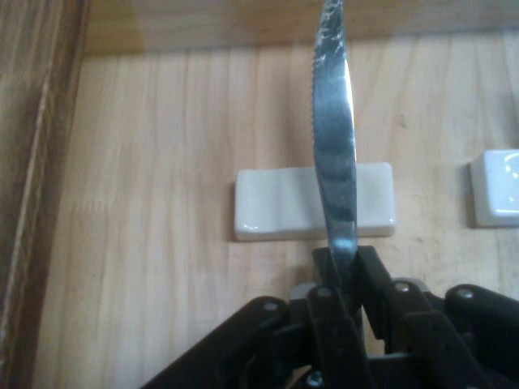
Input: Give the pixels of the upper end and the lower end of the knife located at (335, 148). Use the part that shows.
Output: (324, 0) and (347, 288)
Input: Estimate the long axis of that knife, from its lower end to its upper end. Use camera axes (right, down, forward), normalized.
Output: [-0.10, -0.98, -0.14]
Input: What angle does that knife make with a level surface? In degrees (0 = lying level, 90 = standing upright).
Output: 27°
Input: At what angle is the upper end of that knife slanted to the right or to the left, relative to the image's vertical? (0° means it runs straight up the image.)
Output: 5° left
